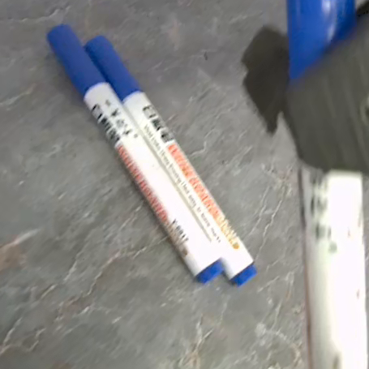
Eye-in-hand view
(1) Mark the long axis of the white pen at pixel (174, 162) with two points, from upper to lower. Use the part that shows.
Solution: (93, 38) and (250, 278)
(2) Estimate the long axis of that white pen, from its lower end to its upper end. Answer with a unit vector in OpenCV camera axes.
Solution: (-0.56, -0.81, 0.20)
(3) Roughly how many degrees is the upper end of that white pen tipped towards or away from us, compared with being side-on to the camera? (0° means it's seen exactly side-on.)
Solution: Away from us by 15°.
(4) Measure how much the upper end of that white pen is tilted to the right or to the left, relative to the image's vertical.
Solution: To the left by 33°.
